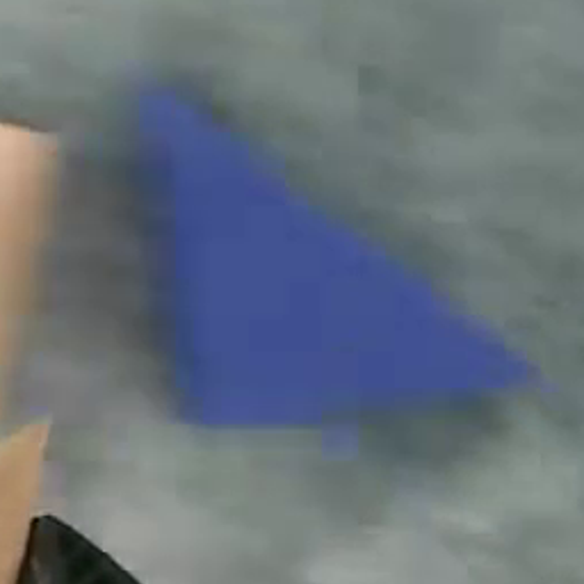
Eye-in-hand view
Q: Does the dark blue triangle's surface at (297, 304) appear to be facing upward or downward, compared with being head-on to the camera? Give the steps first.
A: Normal (right, down, forward): x=0.28, y=0.17, z=-0.95
Result: Down
